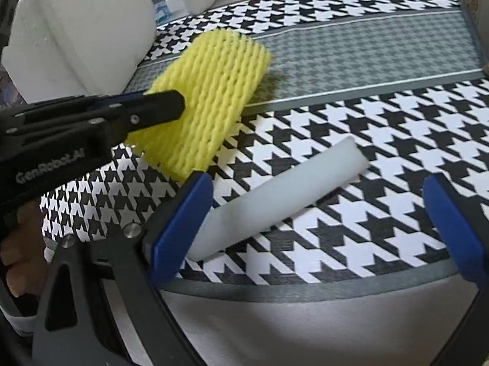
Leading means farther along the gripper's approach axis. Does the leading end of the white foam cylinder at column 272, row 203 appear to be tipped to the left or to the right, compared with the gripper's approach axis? To the right
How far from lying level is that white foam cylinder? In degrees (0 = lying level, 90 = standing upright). 1 degree
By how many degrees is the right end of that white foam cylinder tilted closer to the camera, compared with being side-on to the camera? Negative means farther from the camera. 3
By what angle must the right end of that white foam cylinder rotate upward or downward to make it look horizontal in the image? Turn it 30 degrees downward
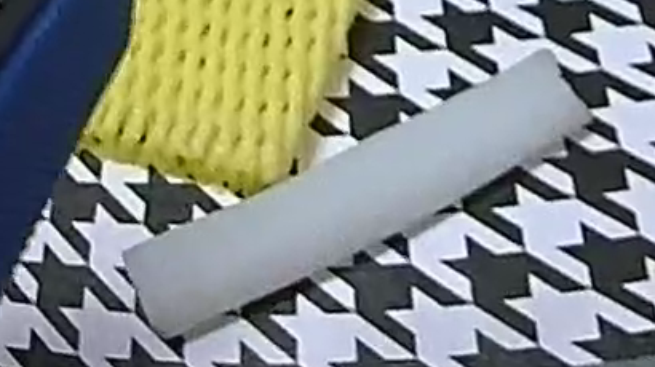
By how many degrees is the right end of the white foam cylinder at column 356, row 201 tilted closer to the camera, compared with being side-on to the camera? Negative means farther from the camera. -4
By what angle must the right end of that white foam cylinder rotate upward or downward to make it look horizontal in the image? Turn it 27 degrees downward
